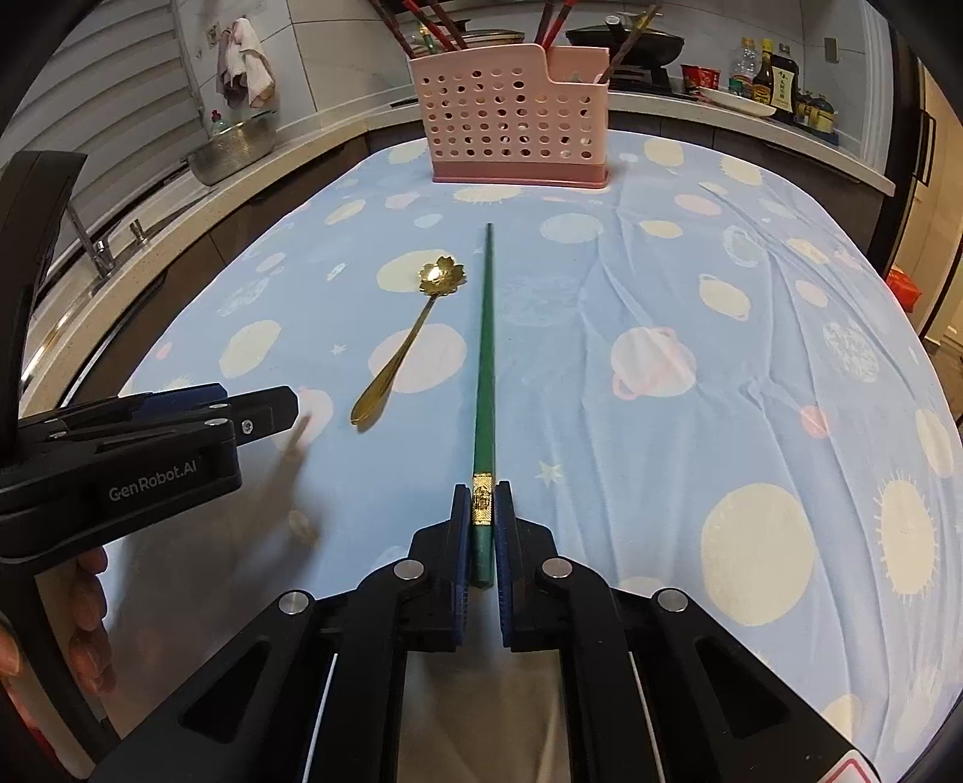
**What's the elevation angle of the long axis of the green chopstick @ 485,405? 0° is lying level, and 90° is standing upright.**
2°.

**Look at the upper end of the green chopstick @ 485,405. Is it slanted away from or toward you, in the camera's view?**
Away from me.

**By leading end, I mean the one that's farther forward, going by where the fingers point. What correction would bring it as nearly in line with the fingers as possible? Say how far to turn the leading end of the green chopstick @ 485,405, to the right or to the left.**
Turn it 1° to the left.

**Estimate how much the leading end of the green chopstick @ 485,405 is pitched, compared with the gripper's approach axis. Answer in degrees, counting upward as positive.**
36

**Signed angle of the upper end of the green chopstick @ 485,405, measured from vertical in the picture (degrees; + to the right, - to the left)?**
1

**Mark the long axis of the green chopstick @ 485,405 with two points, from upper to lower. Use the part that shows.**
489,223 and 481,588

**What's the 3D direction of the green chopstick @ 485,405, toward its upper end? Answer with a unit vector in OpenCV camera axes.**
x=0.03, y=-0.75, z=0.66

